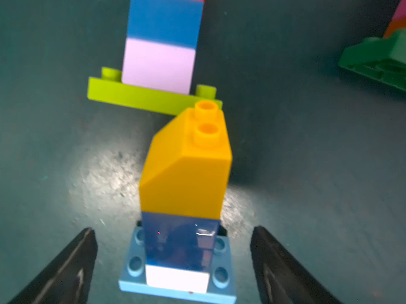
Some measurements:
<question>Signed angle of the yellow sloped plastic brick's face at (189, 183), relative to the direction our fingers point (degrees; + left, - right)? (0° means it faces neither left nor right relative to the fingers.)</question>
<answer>8</answer>
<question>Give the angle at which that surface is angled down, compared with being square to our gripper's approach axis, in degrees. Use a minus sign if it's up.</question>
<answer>0</answer>
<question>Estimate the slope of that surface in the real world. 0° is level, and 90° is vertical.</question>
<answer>17 degrees.</answer>
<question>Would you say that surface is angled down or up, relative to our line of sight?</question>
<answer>Down.</answer>
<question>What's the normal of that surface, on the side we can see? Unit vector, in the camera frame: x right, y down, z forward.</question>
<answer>(0.00, 0.54, -0.84)</answer>
